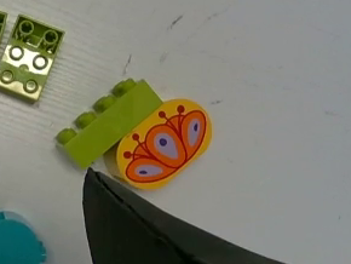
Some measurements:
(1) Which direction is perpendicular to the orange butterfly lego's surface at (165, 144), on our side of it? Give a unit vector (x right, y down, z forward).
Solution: [0.38, 0.00, -0.93]
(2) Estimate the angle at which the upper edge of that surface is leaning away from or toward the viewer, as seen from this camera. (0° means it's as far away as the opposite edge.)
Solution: Toward by 2 degrees.
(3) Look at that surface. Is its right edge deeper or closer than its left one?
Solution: Deeper.
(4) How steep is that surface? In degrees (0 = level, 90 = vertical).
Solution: 0 degrees.
